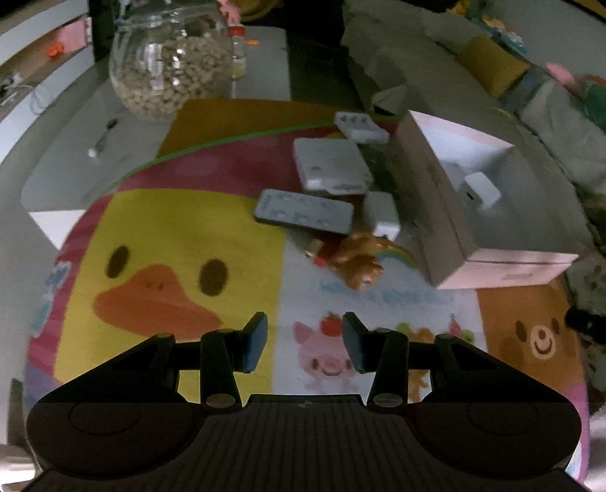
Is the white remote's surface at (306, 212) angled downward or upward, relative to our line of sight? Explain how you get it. Normal (right, down, forward): x=0.03, y=-0.50, z=-0.87
Result: Upward.
